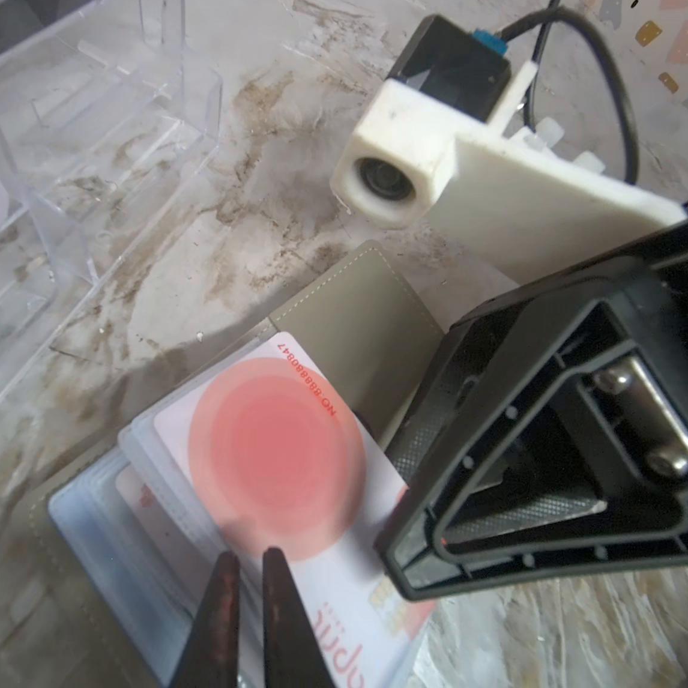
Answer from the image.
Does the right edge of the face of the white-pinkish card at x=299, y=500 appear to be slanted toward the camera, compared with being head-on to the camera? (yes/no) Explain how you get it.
Normal (right, down, forward): x=0.49, y=-0.41, z=-0.77
Result: no
